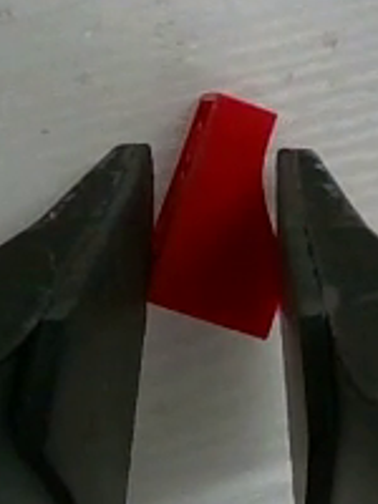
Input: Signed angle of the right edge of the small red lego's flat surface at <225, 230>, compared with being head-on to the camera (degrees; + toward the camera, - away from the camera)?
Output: -10
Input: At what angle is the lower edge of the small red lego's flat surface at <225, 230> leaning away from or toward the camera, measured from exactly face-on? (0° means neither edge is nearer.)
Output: 2° away from the camera
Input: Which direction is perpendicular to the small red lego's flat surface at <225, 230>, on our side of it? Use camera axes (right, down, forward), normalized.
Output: (0.14, 0.05, -0.99)
